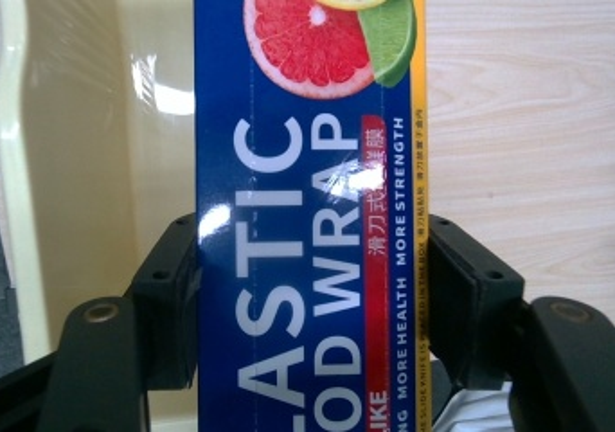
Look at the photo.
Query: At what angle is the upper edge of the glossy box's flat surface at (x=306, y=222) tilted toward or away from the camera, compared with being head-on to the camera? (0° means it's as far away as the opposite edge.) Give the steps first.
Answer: Normal (right, down, forward): (0.13, -0.01, -0.99)
Result: 0°
